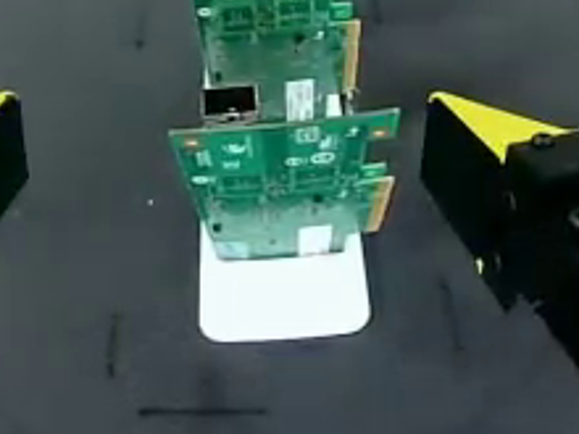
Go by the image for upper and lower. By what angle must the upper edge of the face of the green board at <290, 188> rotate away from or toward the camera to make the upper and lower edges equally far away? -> turn it 64° away from the camera
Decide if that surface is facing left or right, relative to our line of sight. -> right
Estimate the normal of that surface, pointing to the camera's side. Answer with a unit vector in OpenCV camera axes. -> [0.07, 0.92, -0.38]
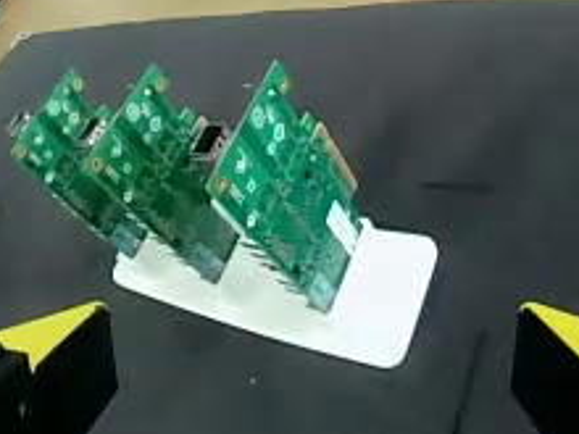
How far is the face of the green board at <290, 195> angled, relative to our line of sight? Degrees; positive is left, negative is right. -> -56
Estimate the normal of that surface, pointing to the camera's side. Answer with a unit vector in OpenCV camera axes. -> [0.82, 0.15, -0.55]
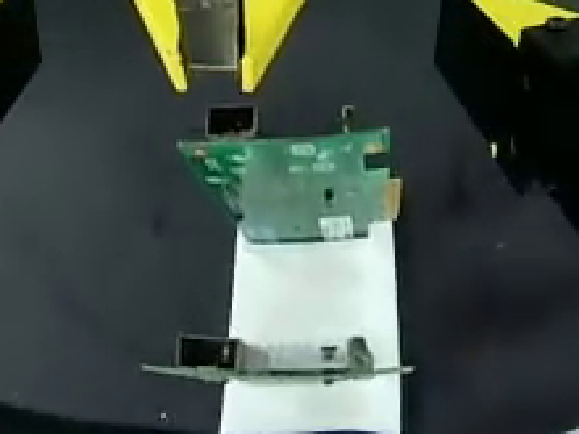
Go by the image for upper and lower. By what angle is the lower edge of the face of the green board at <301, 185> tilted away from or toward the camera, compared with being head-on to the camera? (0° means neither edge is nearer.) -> 68° away
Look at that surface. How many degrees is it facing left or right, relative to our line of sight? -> 3° right
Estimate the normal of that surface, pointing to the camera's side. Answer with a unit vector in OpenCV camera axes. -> [0.00, 0.95, -0.32]
